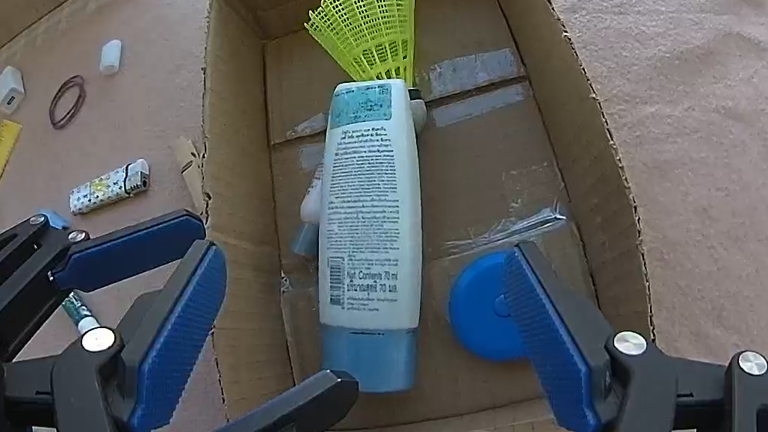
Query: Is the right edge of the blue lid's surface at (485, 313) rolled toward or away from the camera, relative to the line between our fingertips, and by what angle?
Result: 20 degrees toward.
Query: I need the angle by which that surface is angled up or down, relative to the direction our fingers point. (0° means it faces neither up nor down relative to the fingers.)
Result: 38 degrees up.
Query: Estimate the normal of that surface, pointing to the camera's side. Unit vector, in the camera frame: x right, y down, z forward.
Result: x=-0.29, y=-0.19, z=-0.94
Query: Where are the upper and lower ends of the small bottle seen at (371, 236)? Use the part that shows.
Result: (374, 79) and (367, 392)
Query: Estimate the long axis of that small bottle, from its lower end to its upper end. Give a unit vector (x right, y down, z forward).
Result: x=0.01, y=-0.99, z=0.16
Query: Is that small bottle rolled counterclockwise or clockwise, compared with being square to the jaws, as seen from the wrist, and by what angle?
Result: 2 degrees clockwise.
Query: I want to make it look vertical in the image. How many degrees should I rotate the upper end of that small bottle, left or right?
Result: Turn it 1 degree left.
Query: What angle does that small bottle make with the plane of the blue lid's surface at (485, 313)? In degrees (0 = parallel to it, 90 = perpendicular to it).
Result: 2 degrees.
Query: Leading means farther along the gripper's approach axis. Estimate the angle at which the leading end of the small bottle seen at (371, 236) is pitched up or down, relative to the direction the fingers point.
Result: 55 degrees up.
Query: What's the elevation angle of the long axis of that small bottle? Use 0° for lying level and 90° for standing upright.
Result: 3 degrees.
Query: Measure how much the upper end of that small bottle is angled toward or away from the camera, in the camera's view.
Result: 8 degrees away.
